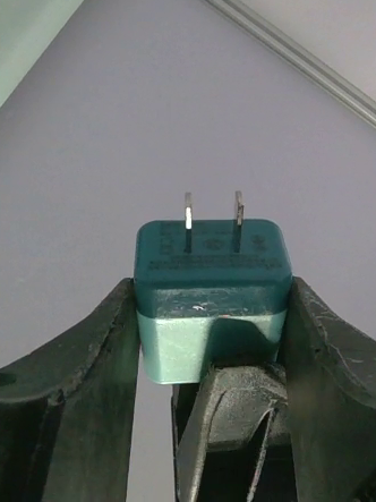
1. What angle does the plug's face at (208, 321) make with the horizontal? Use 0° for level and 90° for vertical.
74°
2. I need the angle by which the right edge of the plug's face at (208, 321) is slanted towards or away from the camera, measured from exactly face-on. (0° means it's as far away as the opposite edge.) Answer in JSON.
{"direction": "away", "degrees": 5}
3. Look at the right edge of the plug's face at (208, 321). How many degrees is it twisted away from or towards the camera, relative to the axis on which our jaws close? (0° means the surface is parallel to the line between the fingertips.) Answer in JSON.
{"direction": "away", "degrees": 4}
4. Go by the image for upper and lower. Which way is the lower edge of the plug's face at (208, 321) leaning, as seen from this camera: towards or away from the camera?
away
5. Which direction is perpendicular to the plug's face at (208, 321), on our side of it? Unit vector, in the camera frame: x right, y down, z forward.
[0.03, 0.62, -0.79]
